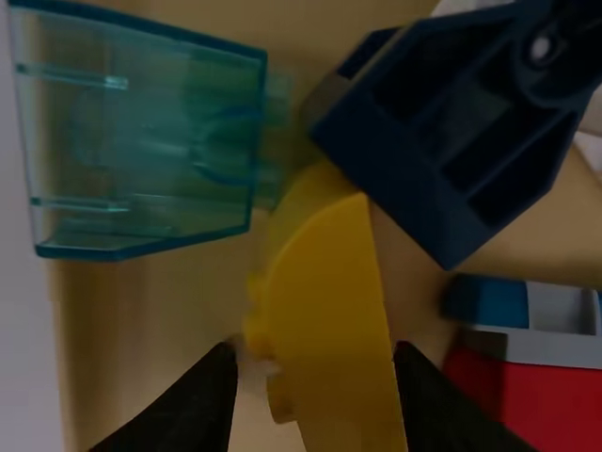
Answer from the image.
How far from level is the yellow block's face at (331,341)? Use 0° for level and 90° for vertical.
4 deg
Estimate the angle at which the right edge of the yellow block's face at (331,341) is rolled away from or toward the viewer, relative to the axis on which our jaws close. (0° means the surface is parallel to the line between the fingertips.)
3 deg away from the viewer
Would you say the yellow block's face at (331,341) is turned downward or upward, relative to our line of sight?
downward
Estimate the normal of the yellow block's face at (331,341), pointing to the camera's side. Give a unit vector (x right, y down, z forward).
(0.03, 0.34, -0.94)
